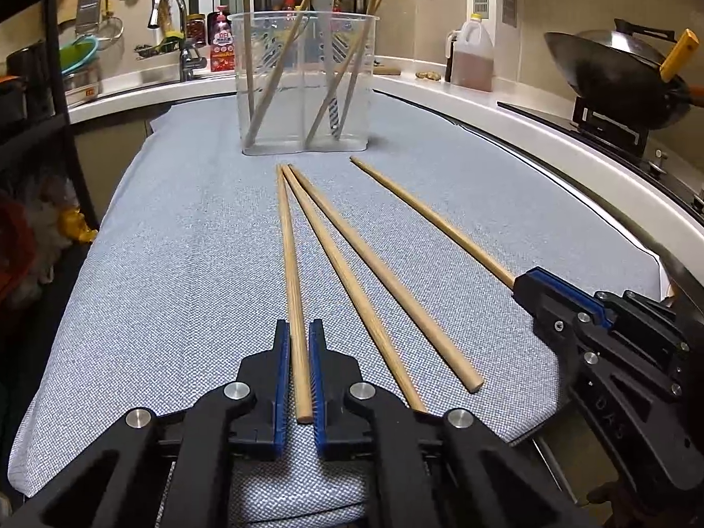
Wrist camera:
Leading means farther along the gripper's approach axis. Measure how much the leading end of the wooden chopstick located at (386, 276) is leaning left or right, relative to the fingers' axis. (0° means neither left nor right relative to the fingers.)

Left by 20 deg.

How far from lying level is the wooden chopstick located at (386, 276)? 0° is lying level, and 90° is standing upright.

1 deg.

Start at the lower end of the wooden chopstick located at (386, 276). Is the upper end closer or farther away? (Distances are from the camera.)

Farther away.

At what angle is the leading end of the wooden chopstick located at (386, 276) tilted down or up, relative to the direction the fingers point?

Up by 19 deg.

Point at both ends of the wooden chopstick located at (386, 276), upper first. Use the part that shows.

(287, 166) and (478, 389)

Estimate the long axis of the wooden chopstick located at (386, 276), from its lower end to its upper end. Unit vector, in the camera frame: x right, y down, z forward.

[-0.45, -0.57, 0.68]

